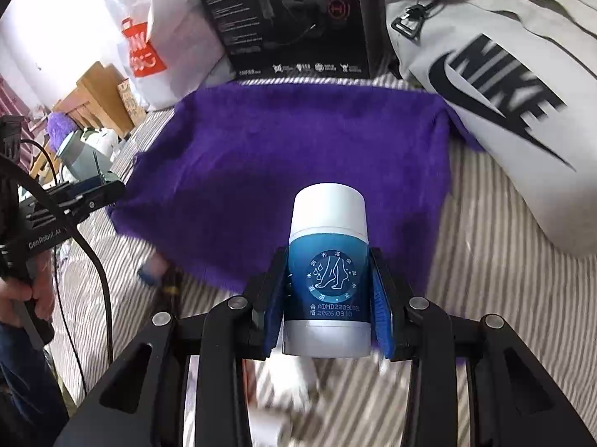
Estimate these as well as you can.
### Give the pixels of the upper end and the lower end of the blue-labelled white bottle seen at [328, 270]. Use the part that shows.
[331, 183] and [325, 357]

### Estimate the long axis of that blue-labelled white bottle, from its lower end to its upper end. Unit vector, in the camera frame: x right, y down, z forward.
x=0.08, y=-0.94, z=0.34

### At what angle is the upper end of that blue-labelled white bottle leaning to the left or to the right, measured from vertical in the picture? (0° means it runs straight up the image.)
2 degrees right

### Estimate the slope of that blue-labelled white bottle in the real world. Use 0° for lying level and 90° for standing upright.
3 degrees

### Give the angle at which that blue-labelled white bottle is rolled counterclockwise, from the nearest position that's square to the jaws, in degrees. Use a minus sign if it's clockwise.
-2

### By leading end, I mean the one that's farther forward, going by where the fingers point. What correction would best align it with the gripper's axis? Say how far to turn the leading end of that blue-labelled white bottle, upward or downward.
turn it 47 degrees down

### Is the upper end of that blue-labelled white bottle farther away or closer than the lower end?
farther away

